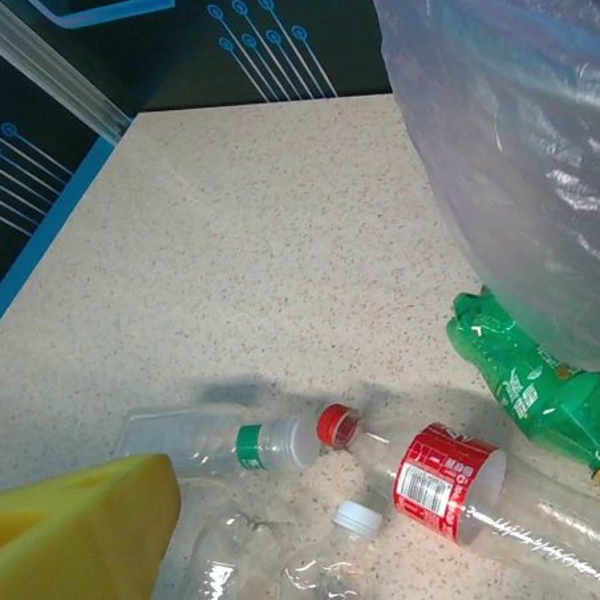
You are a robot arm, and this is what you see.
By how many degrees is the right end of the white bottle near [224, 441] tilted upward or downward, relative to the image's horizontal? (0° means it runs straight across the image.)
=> down by 8°
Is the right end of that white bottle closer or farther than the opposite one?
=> closer
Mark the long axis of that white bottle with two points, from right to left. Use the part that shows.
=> [318, 453] and [121, 426]
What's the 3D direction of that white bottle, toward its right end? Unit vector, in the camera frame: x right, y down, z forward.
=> [0.85, 0.03, -0.52]
